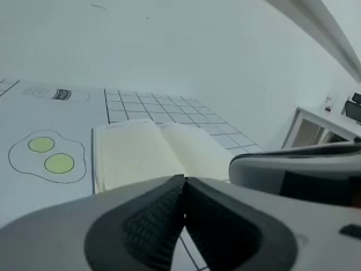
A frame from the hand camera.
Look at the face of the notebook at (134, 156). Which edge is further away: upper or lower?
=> Upper.
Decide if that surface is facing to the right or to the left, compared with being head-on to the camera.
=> Right.
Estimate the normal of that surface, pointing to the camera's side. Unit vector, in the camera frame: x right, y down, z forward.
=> x=0.21, y=-0.85, z=-0.48
